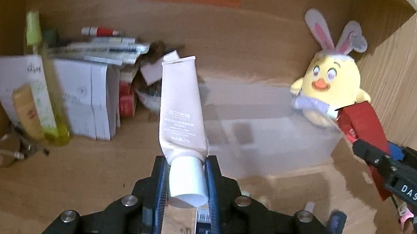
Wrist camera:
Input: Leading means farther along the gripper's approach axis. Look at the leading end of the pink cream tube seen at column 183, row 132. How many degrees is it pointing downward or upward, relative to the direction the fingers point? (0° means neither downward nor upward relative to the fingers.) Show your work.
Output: Ends: upper column 177, row 57; lower column 190, row 207
Axis, lower to upper (right, down, forward): (-0.15, -0.67, 0.73)
Fingers: (-0.11, -0.29, 0.95)
Result: 25 deg up
